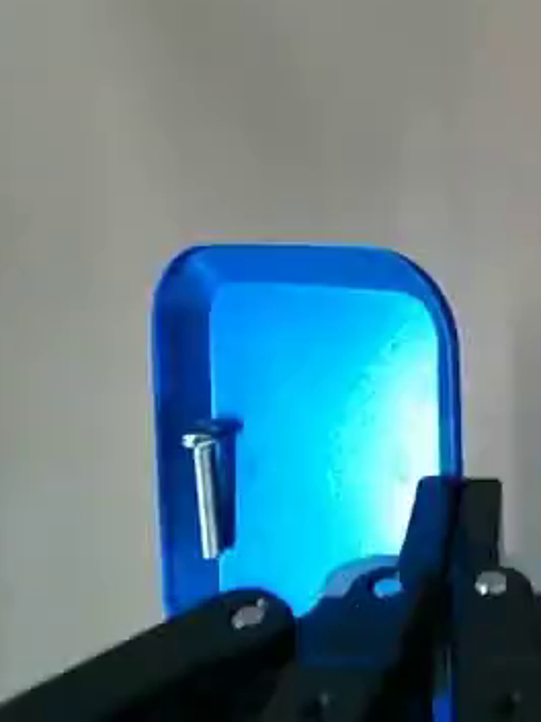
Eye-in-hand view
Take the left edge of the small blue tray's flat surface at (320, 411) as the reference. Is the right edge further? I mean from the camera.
No

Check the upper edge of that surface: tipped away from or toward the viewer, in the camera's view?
Toward the viewer

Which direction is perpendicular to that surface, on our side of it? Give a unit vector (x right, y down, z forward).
x=-0.60, y=0.20, z=-0.78

